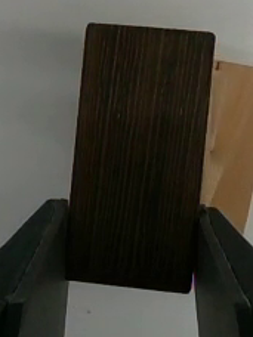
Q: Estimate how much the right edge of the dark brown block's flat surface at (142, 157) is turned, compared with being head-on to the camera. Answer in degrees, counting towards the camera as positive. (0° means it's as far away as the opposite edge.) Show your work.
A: Normal (right, down, forward): (-0.15, 0.09, -0.98)
Result: 7
